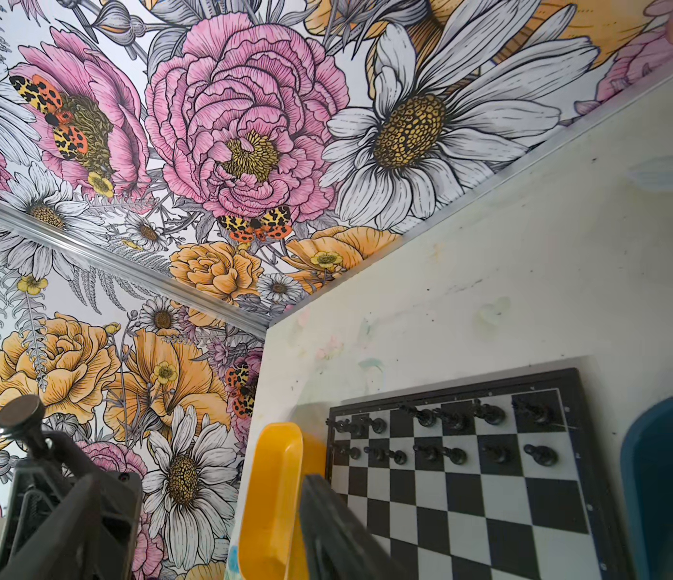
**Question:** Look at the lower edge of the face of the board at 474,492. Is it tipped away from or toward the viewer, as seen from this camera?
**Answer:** Toward.

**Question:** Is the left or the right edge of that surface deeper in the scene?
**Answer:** Left.

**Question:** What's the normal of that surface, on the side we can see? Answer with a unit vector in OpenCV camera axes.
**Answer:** (-0.77, -0.39, -0.51)

